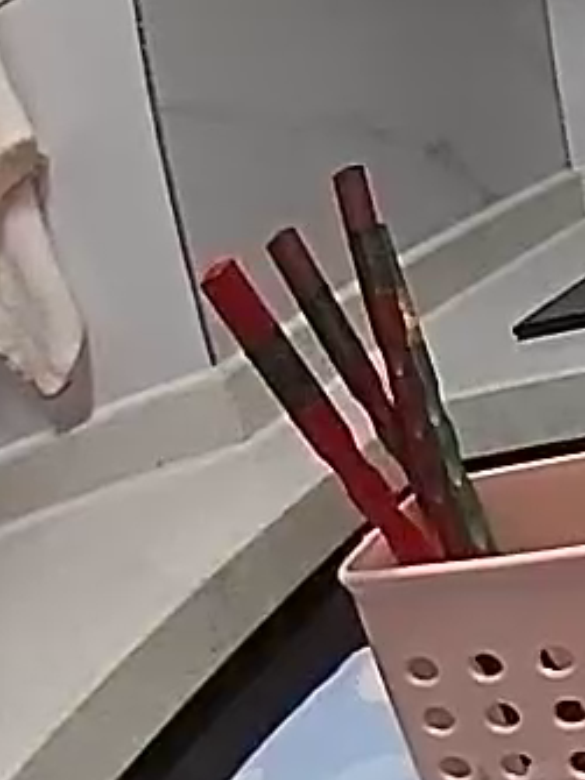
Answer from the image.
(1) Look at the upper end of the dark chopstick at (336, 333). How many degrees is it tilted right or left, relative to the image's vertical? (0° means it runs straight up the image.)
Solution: 30° left
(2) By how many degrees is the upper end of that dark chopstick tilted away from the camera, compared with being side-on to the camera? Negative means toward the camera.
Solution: 3
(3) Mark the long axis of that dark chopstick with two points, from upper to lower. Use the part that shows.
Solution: (278, 231) and (395, 434)
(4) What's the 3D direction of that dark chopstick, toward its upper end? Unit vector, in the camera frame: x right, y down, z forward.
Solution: [-0.55, -0.83, 0.04]
